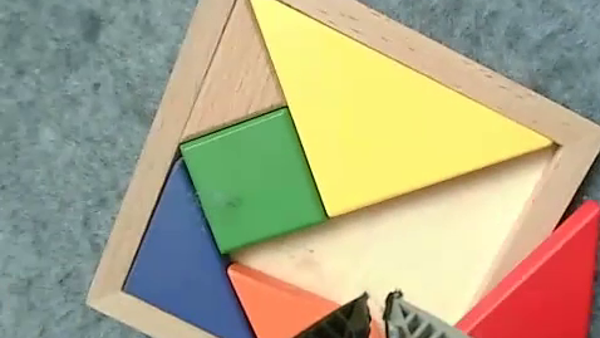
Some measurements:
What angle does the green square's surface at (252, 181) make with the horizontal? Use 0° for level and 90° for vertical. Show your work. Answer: Normal (right, down, forward): [-0.27, 0.12, -0.96]
Up: [-0.26, 0.11, -0.96]
Result: 1°
